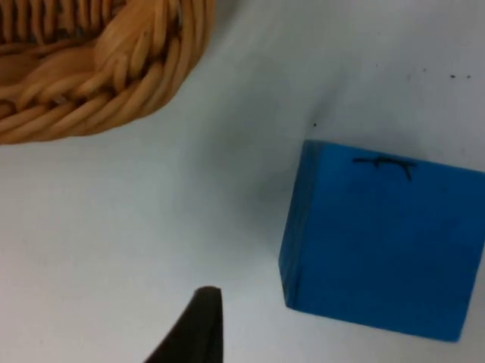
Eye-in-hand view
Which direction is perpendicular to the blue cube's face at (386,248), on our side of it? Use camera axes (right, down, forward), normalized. [-0.03, 0.05, -1.00]
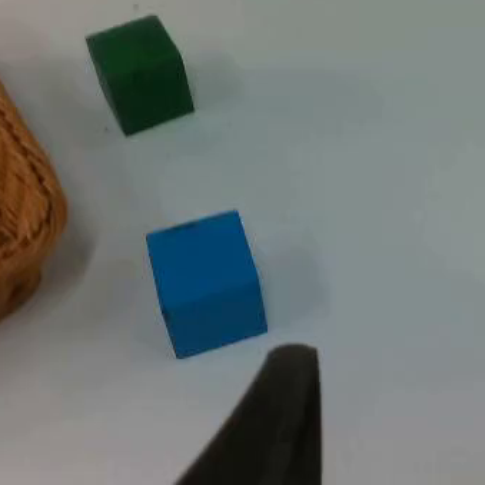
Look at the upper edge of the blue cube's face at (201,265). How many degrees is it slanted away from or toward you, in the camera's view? away from me by 37 degrees
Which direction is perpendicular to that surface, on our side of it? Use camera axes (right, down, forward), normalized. [-0.13, -0.61, -0.78]
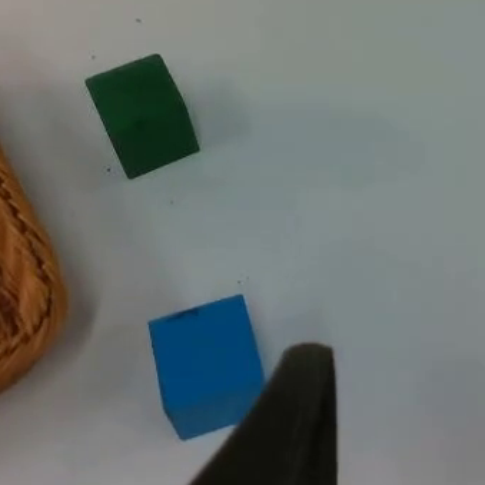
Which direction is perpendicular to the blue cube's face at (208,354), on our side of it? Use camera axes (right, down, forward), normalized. [-0.13, -0.50, -0.86]
